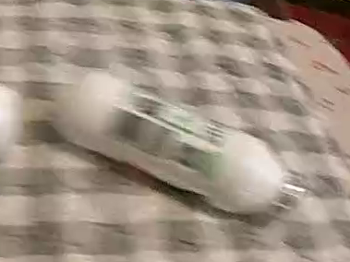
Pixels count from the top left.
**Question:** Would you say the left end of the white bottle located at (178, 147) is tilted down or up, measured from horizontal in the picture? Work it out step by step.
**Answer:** Ends: left (58, 94); right (295, 205)
Result: Up.

